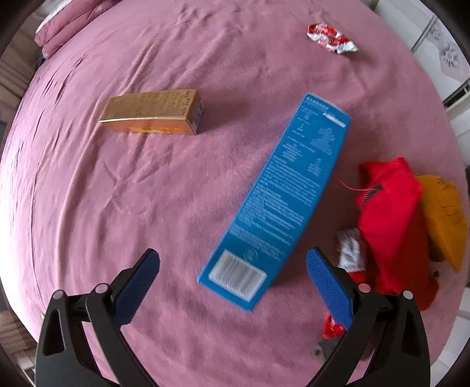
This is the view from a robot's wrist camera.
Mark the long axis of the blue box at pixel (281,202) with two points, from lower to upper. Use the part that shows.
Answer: (224,298) and (326,101)
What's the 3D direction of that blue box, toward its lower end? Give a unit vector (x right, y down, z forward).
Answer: x=-0.49, y=0.87, z=-0.10
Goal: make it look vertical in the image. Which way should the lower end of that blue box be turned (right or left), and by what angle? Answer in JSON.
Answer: {"turn": "right", "degrees": 27}
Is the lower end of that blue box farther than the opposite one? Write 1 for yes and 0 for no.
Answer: 0
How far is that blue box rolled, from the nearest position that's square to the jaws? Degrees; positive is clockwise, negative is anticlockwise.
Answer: 30
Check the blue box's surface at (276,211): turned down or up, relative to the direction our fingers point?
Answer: up
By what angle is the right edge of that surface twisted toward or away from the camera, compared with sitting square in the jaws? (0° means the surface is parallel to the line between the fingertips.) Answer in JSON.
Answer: {"direction": "toward", "degrees": 7}
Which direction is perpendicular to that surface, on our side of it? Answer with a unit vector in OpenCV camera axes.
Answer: x=-0.10, y=-0.17, z=-0.98
